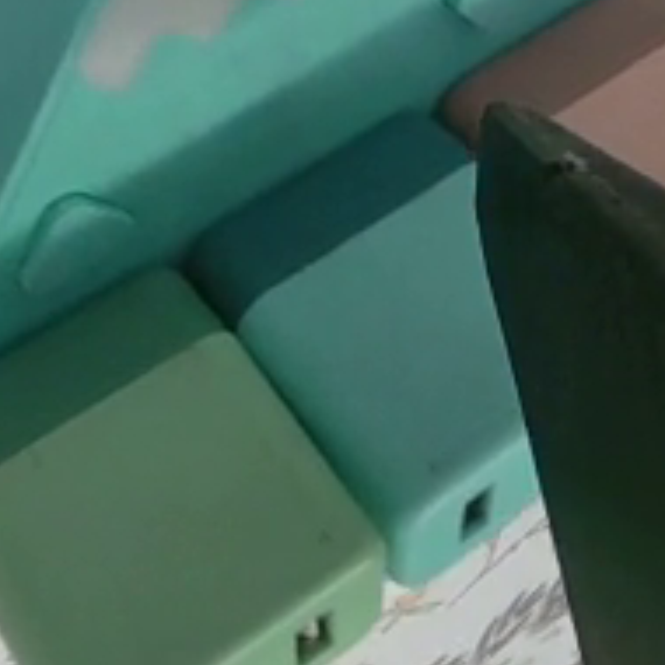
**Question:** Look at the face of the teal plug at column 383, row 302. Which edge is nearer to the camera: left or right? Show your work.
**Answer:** Normal (right, down, forward): [0.12, -0.29, -0.95]
Result: Left

